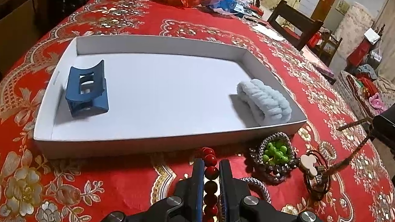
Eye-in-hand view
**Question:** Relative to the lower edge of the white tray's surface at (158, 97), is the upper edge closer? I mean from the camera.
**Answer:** no

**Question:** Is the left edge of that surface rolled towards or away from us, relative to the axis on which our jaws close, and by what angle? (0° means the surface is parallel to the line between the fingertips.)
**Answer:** towards us by 17°

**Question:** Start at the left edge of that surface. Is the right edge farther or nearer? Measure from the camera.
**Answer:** farther

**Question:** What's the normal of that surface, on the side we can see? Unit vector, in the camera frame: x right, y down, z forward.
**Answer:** (0.26, -0.70, -0.67)

